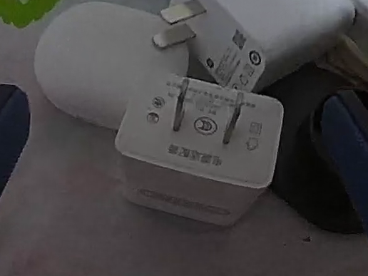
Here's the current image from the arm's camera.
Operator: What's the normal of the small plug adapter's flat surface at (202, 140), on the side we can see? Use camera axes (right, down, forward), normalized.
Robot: x=0.06, y=-0.27, z=-0.96
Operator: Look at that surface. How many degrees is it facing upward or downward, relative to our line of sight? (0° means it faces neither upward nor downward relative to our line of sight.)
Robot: up by 15°
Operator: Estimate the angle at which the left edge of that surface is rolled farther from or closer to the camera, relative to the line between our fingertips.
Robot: closer by 1°
